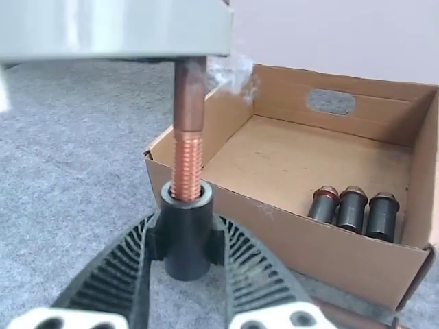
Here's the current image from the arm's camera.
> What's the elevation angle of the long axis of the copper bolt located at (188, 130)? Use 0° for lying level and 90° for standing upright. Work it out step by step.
Ends: upper (190, 55); lower (187, 201)
Axis, lower to upper (right, down, forward): (0.07, -0.90, -0.44)
Up: (-0.09, -0.79, -0.61)
Result: 75°
